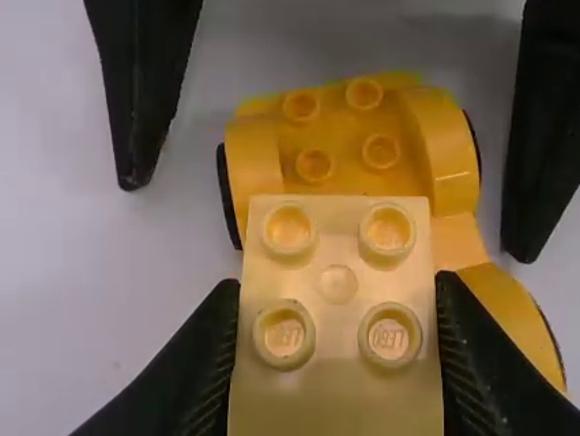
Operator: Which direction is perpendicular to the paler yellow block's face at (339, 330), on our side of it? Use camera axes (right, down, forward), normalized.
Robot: x=-0.08, y=-0.32, z=-0.95
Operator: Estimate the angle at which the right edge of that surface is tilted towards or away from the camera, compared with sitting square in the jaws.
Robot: 0 degrees.
